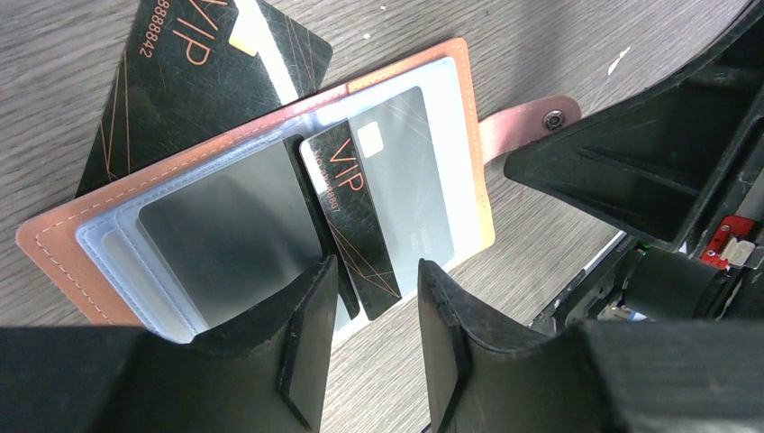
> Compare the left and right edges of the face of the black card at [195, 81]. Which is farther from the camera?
Right.
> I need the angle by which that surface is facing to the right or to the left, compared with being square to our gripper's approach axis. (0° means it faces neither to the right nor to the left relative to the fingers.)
Right by 38°.
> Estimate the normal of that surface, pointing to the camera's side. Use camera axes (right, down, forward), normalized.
x=0.57, y=0.31, z=-0.76
